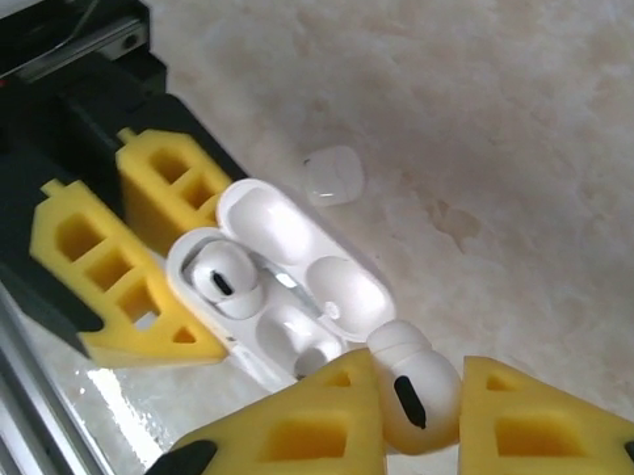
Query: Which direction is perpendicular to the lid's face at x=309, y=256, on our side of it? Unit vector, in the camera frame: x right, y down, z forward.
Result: (-0.27, 0.30, -0.92)
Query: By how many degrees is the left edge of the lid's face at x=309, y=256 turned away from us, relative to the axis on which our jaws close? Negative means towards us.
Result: 5
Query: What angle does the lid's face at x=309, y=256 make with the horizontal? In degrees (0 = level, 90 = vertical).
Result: 35°
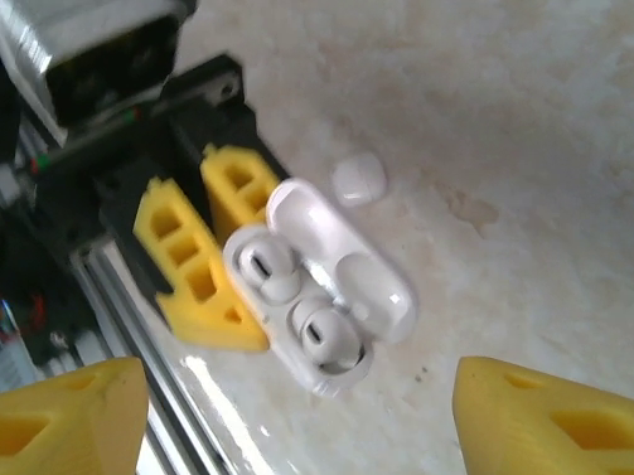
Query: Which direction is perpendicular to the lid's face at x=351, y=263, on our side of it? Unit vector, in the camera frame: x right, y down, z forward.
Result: (-0.53, 0.19, -0.83)
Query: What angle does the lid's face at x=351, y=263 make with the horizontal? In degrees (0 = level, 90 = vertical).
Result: 32°
